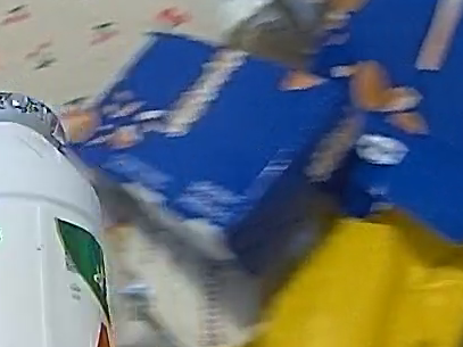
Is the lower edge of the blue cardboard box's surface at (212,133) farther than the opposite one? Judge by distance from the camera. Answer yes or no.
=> no
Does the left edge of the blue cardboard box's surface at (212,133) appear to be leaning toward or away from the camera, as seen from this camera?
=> away from the camera
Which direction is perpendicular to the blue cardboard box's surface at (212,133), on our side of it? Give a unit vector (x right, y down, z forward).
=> (-0.42, -0.59, -0.69)
